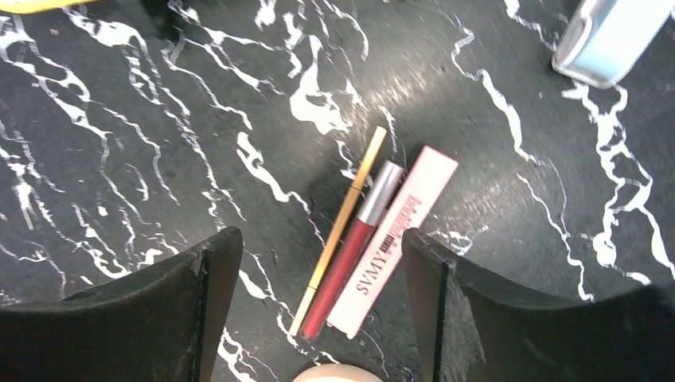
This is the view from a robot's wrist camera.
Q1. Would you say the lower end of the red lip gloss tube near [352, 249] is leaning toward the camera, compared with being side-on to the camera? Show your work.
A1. Ends: lower [304, 338]; upper [397, 165]
Axis, upper to lower (right, down, forward): [-0.44, 0.87, 0.22]
Result: No

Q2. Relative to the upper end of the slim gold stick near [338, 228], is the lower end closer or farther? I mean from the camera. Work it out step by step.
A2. Ends: lower [291, 335]; upper [382, 127]
Axis, upper to lower (right, down, forward): [-0.38, 0.90, 0.23]
Result: Farther

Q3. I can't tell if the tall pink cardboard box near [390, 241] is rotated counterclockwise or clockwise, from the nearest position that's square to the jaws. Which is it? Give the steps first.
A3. Ends: upper [442, 154]; lower [337, 330]
Axis, lower to upper (right, down, forward): [0.46, -0.86, -0.23]
Fingers: [-0.01, -0.76, 0.65]
Result: Clockwise

